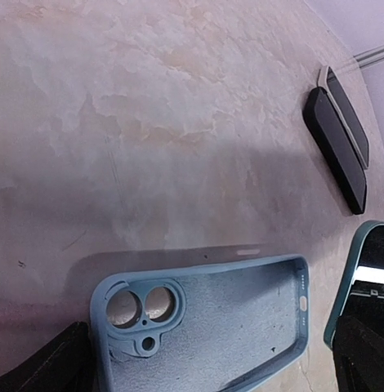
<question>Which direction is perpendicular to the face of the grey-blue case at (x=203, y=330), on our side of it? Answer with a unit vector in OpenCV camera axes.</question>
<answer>(0.63, -0.18, -0.76)</answer>
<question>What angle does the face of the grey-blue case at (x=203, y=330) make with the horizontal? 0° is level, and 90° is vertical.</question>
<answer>1°</answer>
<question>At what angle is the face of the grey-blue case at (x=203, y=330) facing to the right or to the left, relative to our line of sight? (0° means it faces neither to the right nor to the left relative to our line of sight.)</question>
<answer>to the right by 42°</answer>
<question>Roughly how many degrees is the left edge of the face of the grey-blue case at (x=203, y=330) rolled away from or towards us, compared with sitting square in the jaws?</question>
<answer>towards us by 43°</answer>
